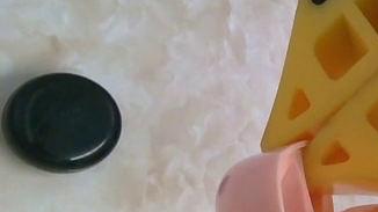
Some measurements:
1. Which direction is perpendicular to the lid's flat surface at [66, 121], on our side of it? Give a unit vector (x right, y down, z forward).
x=0.42, y=-0.30, z=-0.86
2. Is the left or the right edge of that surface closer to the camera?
left
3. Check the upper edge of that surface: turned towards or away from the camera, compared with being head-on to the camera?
away
